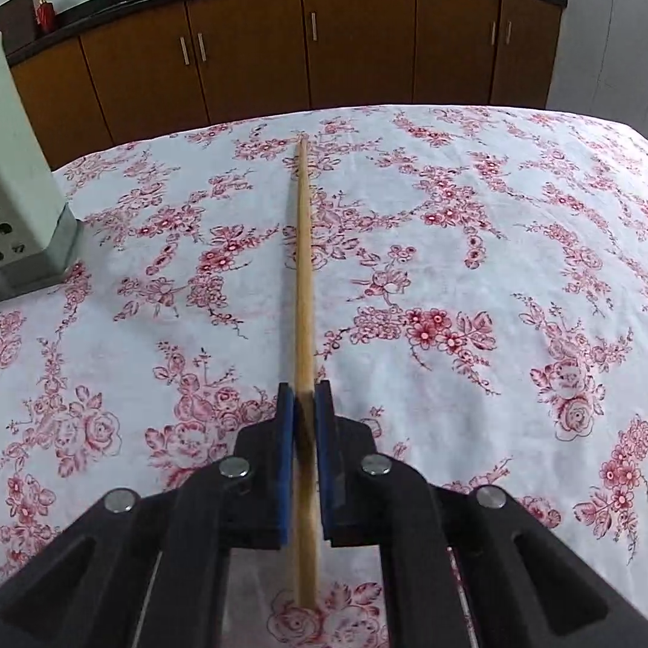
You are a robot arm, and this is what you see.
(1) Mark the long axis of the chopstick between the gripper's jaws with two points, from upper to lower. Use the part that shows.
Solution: (302, 136) and (307, 608)
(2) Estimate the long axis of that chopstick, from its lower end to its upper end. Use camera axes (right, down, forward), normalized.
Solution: [-0.04, -0.81, 0.59]
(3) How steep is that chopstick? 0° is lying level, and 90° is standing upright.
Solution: 0 deg
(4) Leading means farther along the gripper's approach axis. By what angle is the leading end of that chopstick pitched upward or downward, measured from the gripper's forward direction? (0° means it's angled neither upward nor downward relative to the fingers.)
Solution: upward by 36 deg
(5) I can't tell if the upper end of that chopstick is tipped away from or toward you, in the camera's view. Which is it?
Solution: away from me
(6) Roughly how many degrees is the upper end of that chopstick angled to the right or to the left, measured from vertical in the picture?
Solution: to the left by 1 deg
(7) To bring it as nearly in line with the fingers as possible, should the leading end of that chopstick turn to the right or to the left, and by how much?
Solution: 0 deg
